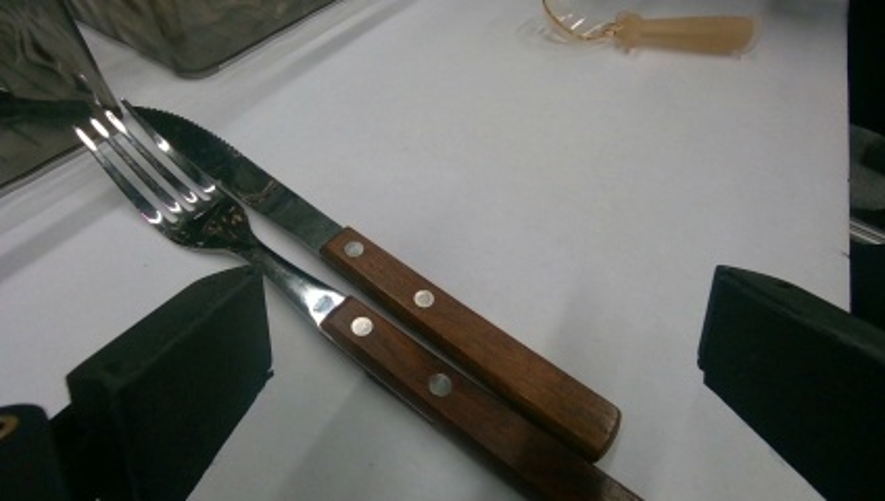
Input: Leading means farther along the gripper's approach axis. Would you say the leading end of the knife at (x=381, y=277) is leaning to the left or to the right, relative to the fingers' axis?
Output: to the left
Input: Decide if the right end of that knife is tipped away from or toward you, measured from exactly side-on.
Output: toward me
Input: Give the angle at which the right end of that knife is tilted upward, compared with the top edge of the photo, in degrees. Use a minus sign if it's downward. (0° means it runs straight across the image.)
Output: -36
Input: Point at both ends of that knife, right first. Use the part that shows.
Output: (x=611, y=442) and (x=132, y=97)
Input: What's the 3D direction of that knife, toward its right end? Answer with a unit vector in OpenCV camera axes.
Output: x=0.79, y=0.51, z=-0.34
